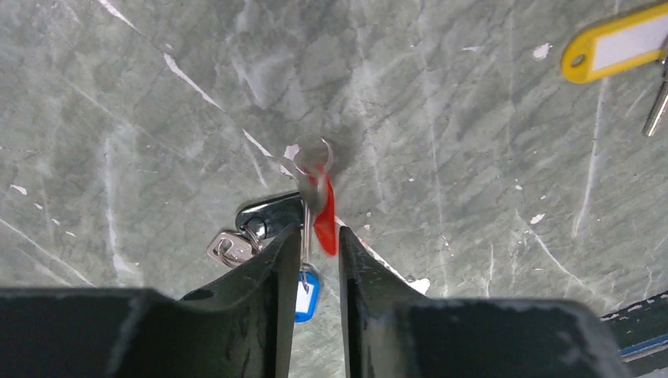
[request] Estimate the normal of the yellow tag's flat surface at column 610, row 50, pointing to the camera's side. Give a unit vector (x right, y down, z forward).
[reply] [0.07, 0.57, -0.82]
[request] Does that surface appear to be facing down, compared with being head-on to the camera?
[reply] yep
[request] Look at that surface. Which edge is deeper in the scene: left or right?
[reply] right
